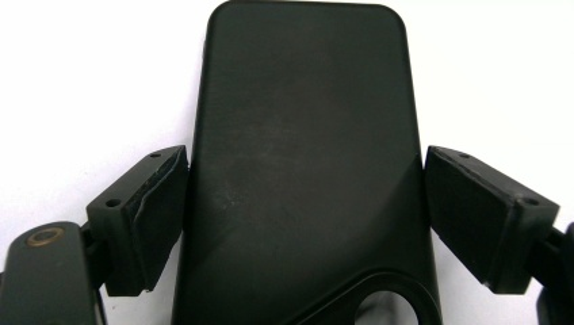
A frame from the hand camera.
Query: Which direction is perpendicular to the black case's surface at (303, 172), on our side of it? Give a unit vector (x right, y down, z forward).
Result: x=0.04, y=-0.27, z=-0.96
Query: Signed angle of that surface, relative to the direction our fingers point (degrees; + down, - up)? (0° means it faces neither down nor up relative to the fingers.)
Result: -33
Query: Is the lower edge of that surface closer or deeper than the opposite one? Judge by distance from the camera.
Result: closer
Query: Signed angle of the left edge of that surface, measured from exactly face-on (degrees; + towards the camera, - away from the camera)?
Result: 6
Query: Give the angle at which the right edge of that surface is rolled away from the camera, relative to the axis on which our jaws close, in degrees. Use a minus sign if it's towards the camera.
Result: 2
